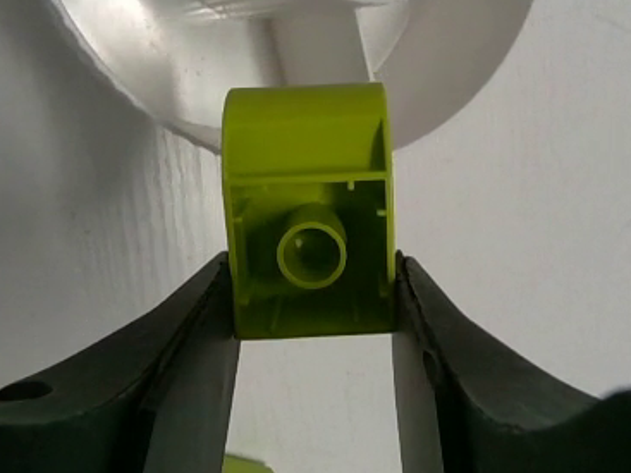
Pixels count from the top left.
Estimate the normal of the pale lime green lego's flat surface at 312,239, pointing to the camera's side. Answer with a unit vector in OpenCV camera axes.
x=-0.05, y=0.22, z=-0.97
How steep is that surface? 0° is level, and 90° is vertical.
26 degrees
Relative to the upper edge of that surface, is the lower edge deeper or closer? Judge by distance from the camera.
Deeper
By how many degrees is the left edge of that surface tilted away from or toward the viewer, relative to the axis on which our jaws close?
0 degrees
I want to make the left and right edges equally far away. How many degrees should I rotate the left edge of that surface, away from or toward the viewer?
Turn it toward the viewer by 3 degrees
